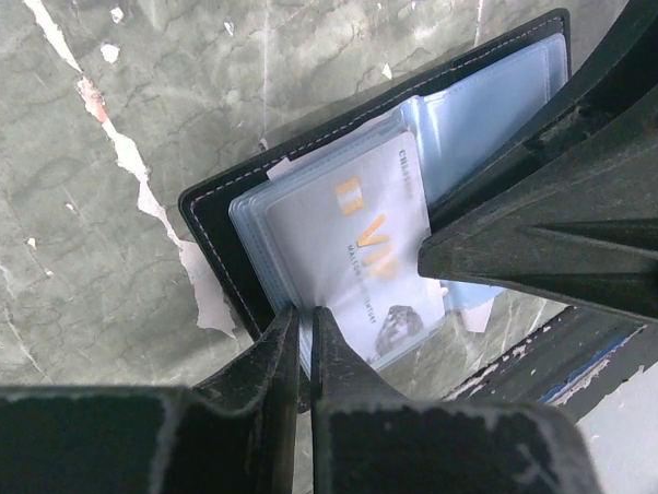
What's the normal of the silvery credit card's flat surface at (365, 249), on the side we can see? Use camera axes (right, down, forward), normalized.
x=0.44, y=0.38, z=-0.81
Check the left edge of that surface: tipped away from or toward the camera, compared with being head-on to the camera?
Toward the camera.
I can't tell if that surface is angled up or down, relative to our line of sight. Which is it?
Down.
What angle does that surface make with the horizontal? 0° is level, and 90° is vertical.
2°.
